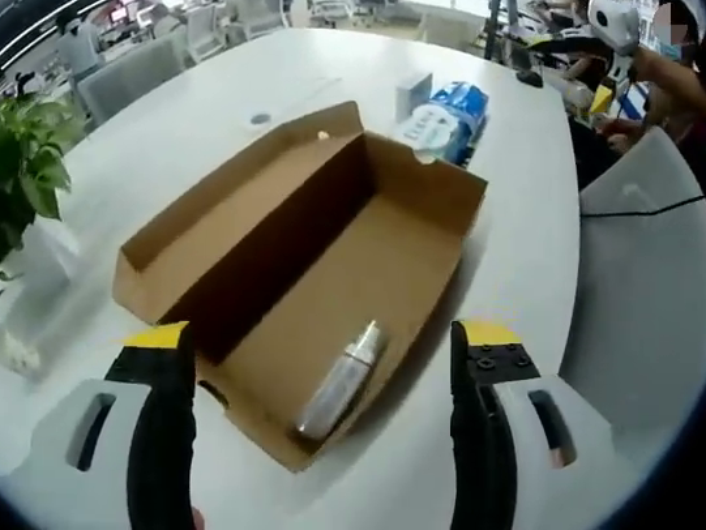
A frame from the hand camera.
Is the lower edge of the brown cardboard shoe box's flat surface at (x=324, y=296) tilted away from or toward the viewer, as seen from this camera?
Toward the viewer.
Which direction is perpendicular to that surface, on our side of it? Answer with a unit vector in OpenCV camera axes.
(0.06, -0.45, -0.89)
